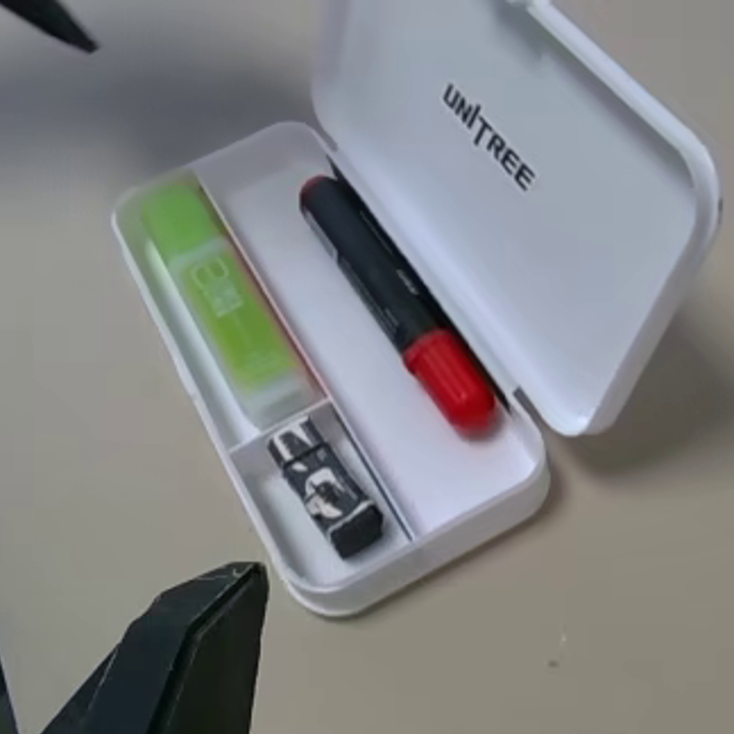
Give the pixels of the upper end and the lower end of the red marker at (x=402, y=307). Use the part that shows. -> (x=312, y=179) and (x=486, y=427)
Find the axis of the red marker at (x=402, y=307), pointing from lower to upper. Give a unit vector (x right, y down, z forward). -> [-0.42, -0.65, 0.63]
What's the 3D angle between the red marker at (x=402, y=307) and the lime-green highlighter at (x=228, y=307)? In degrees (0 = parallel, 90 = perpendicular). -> 1°
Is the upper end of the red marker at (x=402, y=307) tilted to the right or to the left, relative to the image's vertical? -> left
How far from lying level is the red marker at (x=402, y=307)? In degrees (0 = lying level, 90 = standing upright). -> 1°
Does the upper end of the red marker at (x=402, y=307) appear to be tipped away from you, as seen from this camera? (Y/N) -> Y
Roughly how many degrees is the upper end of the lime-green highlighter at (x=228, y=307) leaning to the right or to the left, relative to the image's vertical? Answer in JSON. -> {"direction": "left", "degrees": 30}
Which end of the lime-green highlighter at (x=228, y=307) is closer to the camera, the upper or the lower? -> lower
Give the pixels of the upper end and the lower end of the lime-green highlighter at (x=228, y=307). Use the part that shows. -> (x=160, y=189) and (x=290, y=415)
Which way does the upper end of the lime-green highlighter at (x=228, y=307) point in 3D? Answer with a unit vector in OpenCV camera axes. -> [-0.43, -0.65, 0.63]
